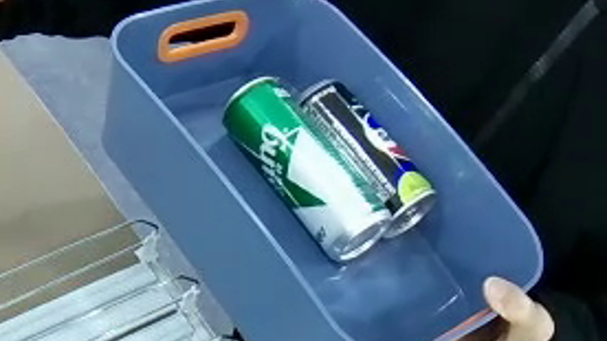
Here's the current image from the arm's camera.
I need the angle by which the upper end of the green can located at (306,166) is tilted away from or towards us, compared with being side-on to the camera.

19° away

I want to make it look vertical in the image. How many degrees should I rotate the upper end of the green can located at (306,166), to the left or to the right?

Turn it 39° right

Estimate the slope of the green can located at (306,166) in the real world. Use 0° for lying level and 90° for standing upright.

5°

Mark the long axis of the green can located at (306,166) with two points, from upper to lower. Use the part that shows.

(240,88) and (369,248)

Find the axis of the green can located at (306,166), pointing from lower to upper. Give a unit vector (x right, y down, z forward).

x=-0.59, y=-0.74, z=0.33

